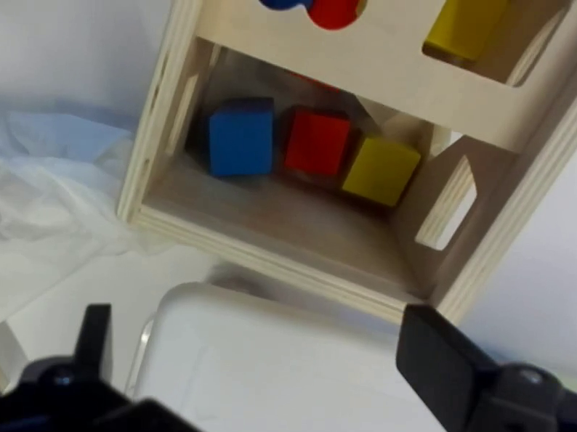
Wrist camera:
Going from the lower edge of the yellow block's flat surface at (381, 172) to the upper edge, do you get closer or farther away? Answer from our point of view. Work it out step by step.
Normal (right, down, forward): [0.05, 0.27, -0.96]
Result: closer
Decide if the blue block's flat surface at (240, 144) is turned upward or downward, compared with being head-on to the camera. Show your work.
Normal (right, down, forward): [0.12, 0.29, -0.95]
Result: downward
